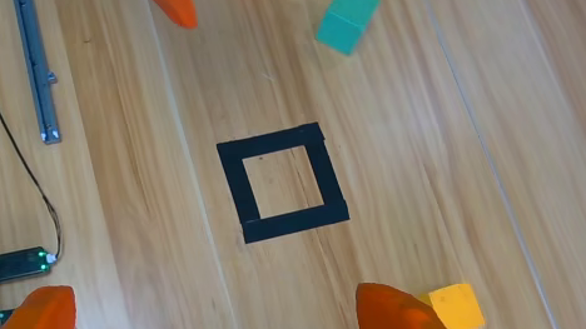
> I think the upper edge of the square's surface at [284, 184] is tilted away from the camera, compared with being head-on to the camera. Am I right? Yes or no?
yes
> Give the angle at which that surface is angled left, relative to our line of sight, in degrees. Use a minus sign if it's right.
-13
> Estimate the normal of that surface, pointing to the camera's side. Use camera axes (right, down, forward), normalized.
(0.22, -0.40, -0.89)
